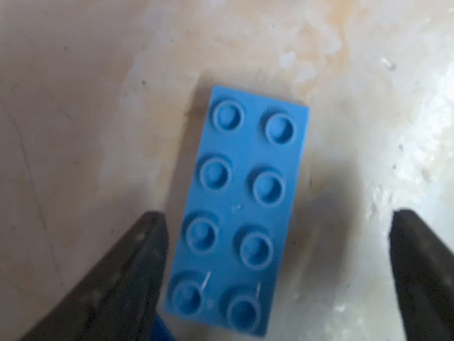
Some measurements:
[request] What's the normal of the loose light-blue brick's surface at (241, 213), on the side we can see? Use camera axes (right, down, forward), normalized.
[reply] (-0.15, 0.20, -0.97)
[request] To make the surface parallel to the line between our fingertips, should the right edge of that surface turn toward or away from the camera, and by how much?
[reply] turn it away from the camera by 1 deg
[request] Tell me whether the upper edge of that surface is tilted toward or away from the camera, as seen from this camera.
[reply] toward the camera
